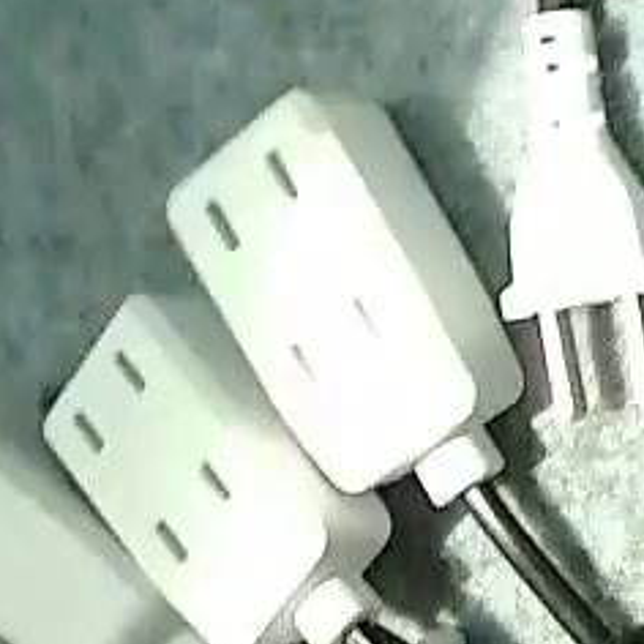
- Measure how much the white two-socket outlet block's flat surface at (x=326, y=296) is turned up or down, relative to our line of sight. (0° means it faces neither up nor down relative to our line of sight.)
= Down by 4 degrees
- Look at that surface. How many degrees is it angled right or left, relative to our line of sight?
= Left by 30 degrees
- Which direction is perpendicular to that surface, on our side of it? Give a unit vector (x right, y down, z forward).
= x=-0.51, y=0.08, z=-0.86
